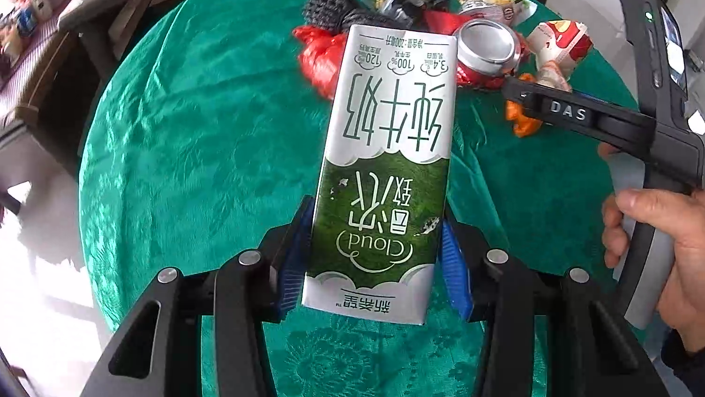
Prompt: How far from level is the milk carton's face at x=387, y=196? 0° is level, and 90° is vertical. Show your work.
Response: Normal (right, down, forward): (-0.09, -0.02, -1.00)
Up: (0.03, -0.39, -0.92)
Result: 22 deg

